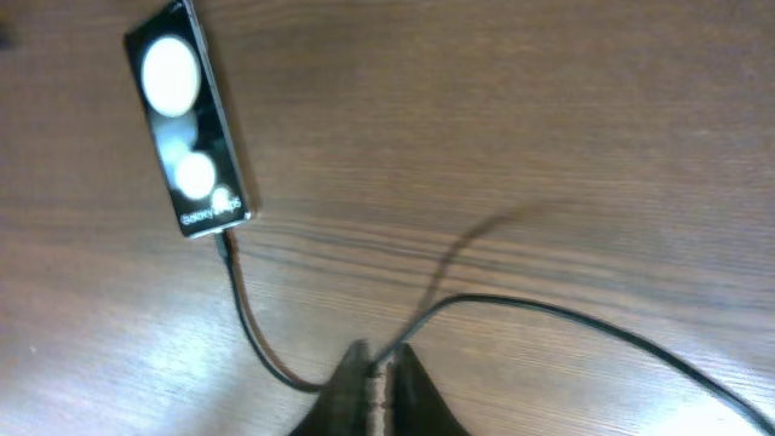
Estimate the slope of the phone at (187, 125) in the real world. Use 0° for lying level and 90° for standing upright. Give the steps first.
Ends: upper (149, 1); lower (220, 230)
Axis, lower to upper (right, down, forward): [-0.29, -0.96, -0.04]
Up: [-0.35, 0.12, -0.93]
Result: 1 degree.
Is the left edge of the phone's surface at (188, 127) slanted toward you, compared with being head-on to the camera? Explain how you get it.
Normal (right, down, forward): [-0.36, 0.15, -0.92]
Result: No.
